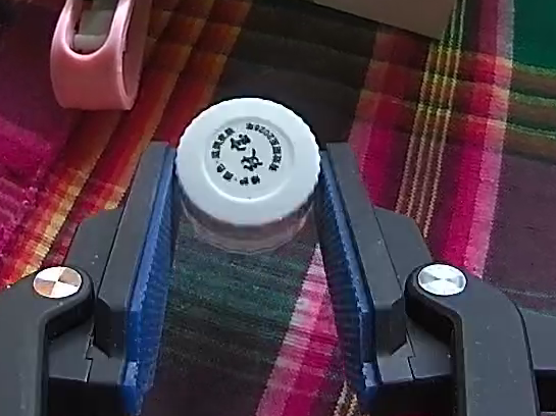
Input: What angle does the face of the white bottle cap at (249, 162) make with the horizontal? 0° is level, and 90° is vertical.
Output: 2 degrees
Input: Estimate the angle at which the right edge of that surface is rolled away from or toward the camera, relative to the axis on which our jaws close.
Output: 3 degrees toward the camera
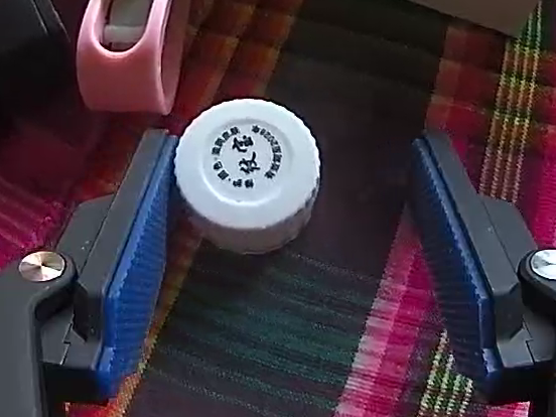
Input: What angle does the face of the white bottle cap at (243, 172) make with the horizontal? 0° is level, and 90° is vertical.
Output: 5 degrees
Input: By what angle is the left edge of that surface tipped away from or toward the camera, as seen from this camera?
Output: 3 degrees away from the camera
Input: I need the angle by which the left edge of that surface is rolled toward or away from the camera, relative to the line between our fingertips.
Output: 1 degree toward the camera
